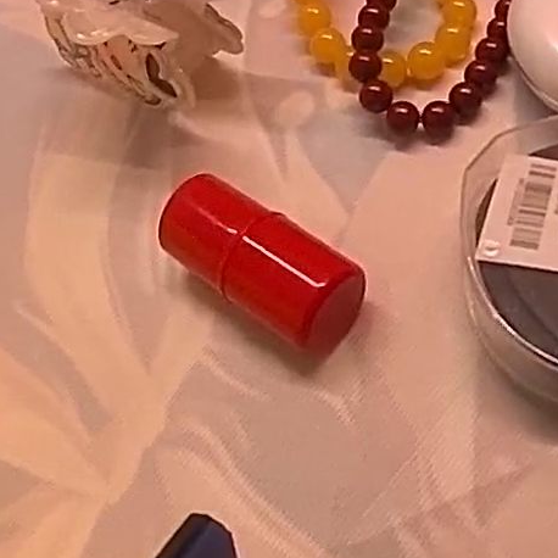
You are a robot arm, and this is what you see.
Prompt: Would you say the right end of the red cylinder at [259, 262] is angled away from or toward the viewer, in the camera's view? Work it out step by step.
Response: Ends: right [350, 325]; left [170, 197]
Axis, left to right (right, down, forward): [0.74, 0.51, -0.43]
Result: toward

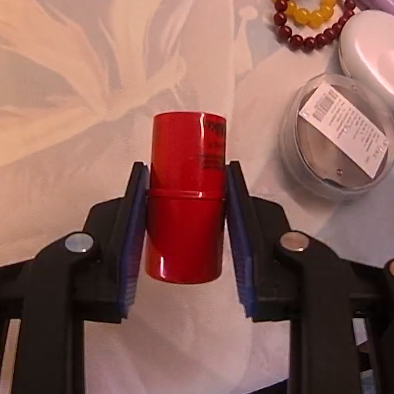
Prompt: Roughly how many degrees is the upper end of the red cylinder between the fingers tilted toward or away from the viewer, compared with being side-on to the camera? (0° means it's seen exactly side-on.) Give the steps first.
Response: Ends: upper [191, 111]; lower [180, 283]
Axis, lower to upper (right, down, forward): [0.06, -1.00, -0.08]
Result: toward by 5 degrees

